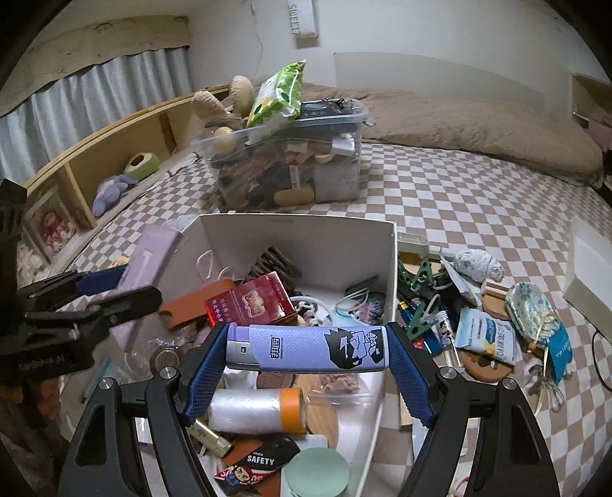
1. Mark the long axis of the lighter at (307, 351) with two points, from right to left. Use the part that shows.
(389, 348) and (226, 346)
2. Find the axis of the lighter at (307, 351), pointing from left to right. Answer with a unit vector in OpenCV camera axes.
(1.00, 0.00, -0.04)
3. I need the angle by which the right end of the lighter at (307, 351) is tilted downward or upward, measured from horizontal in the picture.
1 degree downward
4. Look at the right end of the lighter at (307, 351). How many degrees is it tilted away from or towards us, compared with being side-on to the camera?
2 degrees towards us
